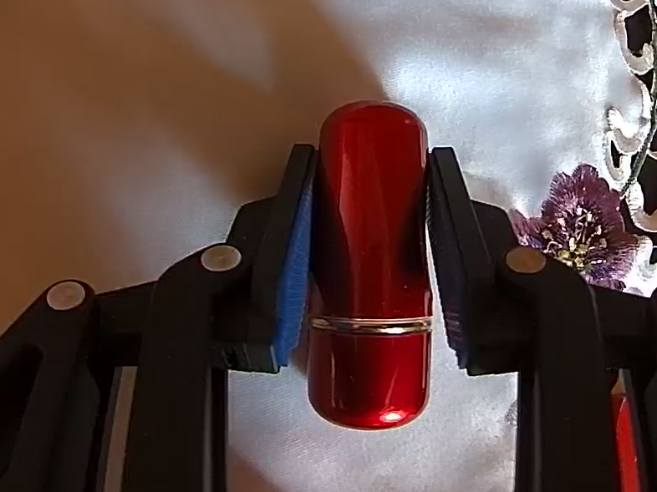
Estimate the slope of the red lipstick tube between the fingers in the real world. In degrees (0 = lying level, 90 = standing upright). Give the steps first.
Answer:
Ends: upper (x=369, y=103); lower (x=366, y=428)
Axis, lower to upper (right, down, forward): (0.03, -1.00, 0.04)
Up: (0.28, -0.03, -0.96)
Result: 0 degrees
